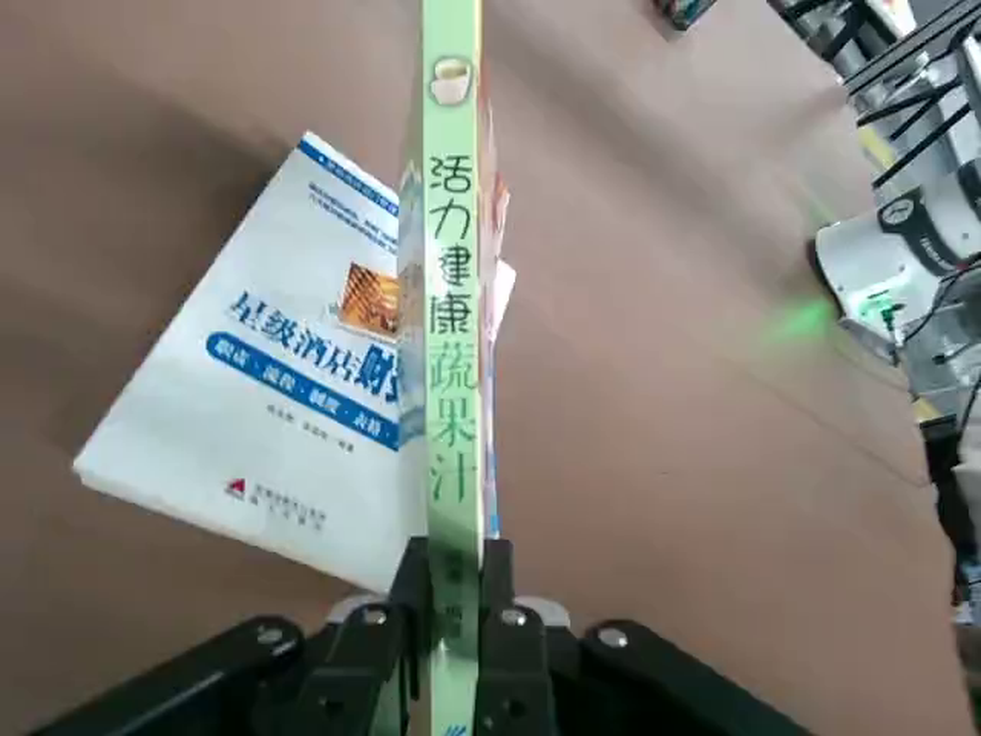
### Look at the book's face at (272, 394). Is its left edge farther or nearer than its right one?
Nearer

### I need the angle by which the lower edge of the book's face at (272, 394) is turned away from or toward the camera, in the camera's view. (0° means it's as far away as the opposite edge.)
Toward the camera by 20°

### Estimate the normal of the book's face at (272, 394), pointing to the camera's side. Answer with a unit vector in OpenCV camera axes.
x=0.53, y=-0.37, z=-0.76

